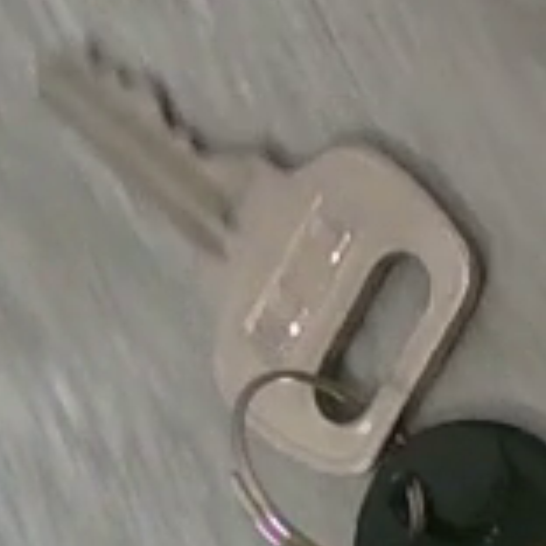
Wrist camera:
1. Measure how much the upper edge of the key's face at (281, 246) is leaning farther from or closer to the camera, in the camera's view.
closer by 1 deg
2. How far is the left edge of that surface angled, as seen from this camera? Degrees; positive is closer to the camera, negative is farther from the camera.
-42
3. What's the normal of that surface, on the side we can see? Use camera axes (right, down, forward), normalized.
(-0.67, 0.03, -0.74)
